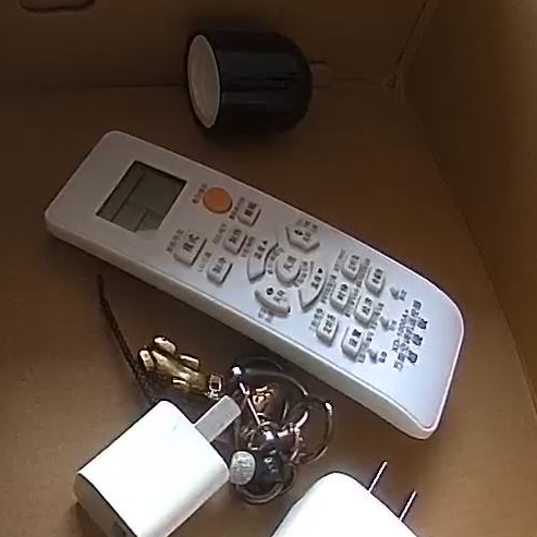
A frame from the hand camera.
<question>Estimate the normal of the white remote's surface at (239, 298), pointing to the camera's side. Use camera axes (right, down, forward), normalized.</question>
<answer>(0.22, -0.56, -0.80)</answer>
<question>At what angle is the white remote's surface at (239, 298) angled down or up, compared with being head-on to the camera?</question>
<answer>32 degrees up</answer>
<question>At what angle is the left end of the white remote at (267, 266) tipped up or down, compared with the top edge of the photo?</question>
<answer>29 degrees up</answer>
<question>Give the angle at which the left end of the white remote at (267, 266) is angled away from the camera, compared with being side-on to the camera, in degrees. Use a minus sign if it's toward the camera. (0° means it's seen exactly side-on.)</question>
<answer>5</answer>
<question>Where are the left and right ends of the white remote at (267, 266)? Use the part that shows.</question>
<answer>(63, 167) and (458, 383)</answer>
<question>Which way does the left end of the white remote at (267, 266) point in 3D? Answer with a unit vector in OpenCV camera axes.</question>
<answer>(-0.89, -0.45, 0.07)</answer>
